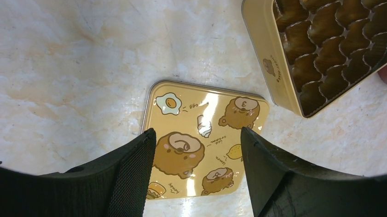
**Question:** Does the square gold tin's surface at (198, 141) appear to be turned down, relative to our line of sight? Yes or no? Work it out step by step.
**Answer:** Normal (right, down, forward): x=0.29, y=0.37, z=-0.88
Result: yes

